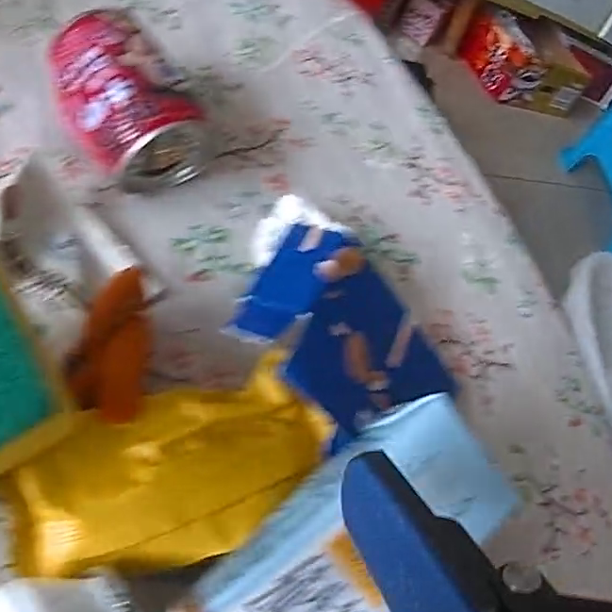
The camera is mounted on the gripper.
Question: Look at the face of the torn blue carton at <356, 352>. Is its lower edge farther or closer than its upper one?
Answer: Closer.

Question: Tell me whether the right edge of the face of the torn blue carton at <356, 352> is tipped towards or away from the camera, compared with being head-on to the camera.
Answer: Away.

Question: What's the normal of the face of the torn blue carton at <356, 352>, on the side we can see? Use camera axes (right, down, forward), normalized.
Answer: [0.69, -0.27, -0.67]

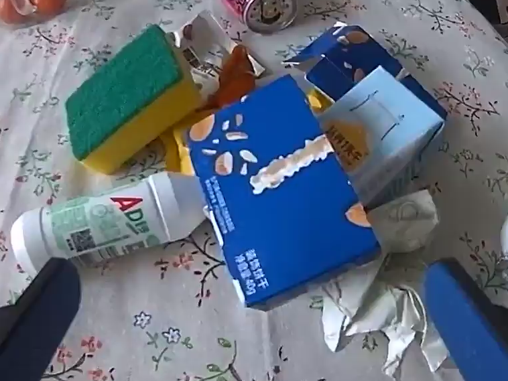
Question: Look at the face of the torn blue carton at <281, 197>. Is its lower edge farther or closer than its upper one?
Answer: Closer.

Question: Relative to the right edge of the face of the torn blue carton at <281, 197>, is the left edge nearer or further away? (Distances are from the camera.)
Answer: Further away.

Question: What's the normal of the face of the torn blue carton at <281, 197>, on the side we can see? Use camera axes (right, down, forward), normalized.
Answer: [-0.35, -0.33, -0.88]

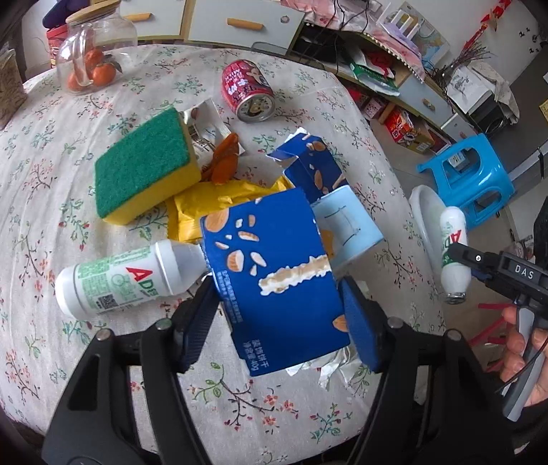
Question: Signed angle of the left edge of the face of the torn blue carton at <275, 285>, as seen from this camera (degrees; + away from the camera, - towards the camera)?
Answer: -1

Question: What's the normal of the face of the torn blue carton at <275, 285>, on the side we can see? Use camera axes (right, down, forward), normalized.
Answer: [0.02, -0.18, -0.98]

